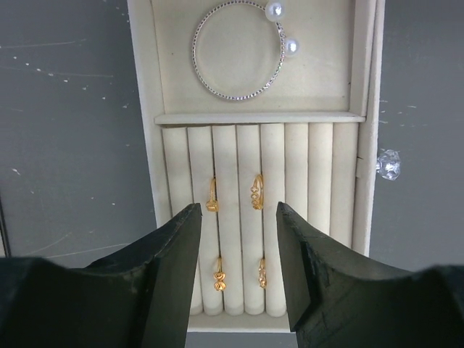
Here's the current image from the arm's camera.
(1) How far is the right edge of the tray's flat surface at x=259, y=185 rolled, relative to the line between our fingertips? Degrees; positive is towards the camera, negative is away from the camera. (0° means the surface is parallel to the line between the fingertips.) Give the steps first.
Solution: Normal (right, down, forward): (-0.09, 0.25, -0.96)
Line between the fingertips: (1.00, 0.00, -0.03)
Result: 4
